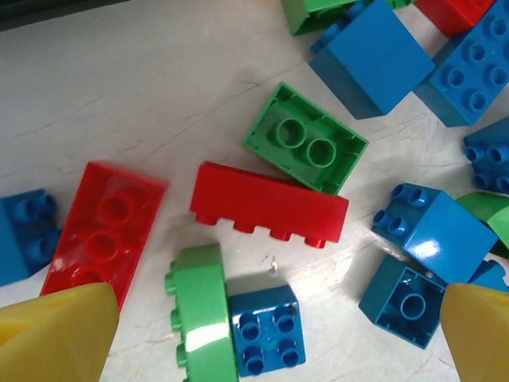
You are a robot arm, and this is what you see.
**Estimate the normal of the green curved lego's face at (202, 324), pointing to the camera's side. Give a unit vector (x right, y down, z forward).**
(0.07, 0.12, -0.99)

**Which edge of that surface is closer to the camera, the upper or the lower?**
Upper

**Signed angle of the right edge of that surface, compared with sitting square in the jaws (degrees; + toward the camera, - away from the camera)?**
-8

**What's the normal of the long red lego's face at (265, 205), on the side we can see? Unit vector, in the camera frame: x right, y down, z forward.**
(0.10, 0.12, -0.99)

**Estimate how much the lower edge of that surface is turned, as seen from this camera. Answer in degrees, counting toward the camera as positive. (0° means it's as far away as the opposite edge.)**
-9

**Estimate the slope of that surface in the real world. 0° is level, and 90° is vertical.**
0 deg

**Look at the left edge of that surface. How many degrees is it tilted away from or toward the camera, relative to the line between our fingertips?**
10 deg toward

